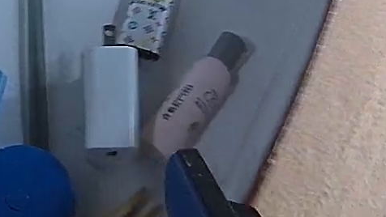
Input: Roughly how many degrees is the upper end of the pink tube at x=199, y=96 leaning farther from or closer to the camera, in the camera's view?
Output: Farther by 32 degrees.
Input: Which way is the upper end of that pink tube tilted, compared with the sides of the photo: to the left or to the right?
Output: Right.
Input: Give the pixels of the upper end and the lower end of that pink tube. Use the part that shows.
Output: x=241, y=37 and x=156, y=154
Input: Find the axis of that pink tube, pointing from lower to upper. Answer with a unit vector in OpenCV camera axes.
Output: (0.52, -0.70, 0.49)
